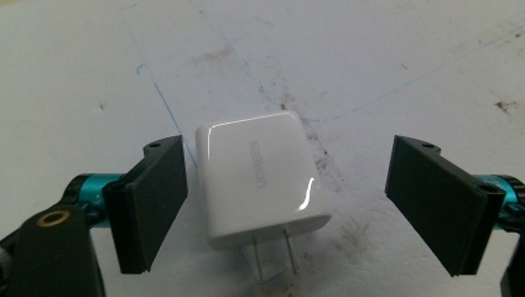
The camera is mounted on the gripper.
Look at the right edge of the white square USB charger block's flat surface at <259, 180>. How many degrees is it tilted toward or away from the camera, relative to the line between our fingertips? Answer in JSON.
{"direction": "away", "degrees": 1}

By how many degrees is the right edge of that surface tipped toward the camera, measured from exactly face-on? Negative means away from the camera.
0

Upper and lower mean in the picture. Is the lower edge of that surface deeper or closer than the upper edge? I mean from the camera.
closer

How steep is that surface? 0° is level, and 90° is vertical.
3°

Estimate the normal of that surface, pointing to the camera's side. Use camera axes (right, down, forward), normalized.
x=0.02, y=-0.48, z=-0.88

